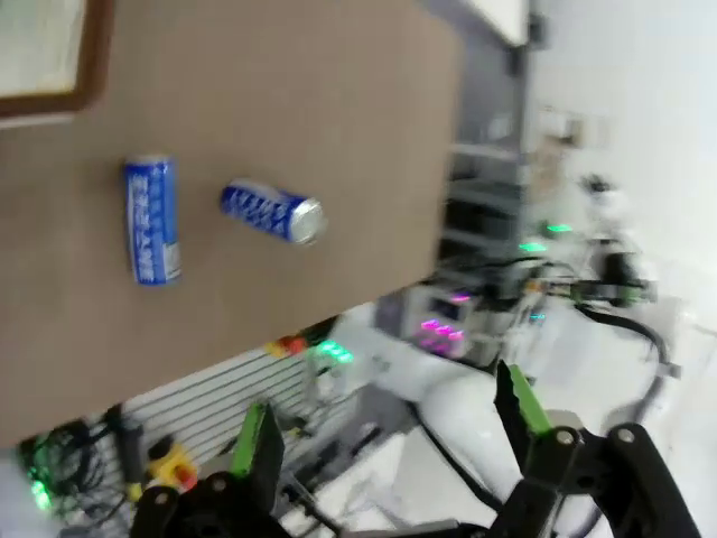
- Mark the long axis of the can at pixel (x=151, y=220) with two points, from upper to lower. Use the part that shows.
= (x=148, y=155) and (x=157, y=285)
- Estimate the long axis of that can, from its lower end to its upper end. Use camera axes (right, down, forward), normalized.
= (0.08, -0.93, -0.36)
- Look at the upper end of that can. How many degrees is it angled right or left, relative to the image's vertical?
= left by 4 deg
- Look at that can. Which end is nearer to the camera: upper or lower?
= the upper end
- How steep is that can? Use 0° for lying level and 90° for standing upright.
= 1 deg
